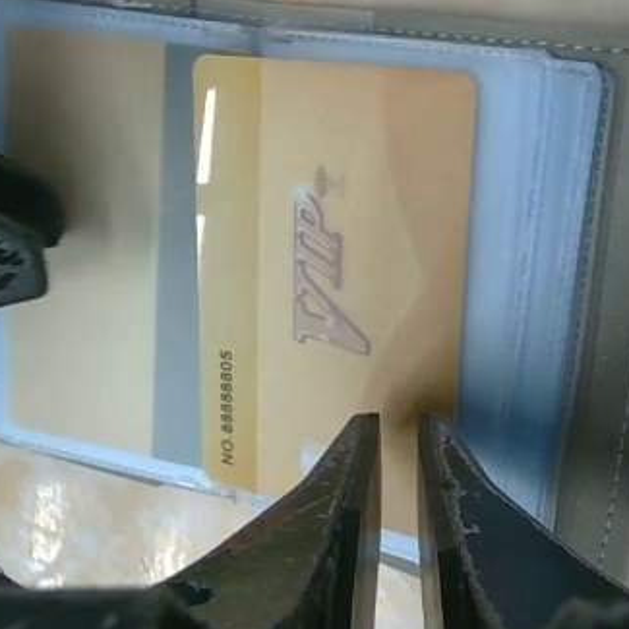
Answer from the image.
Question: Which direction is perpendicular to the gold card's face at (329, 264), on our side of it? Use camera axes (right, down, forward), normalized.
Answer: [-0.50, 0.24, -0.83]

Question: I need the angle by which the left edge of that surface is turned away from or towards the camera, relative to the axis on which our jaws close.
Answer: away by 23°

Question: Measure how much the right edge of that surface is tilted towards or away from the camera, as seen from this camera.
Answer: towards by 29°

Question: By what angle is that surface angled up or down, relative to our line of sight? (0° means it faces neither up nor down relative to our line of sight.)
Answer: down by 12°

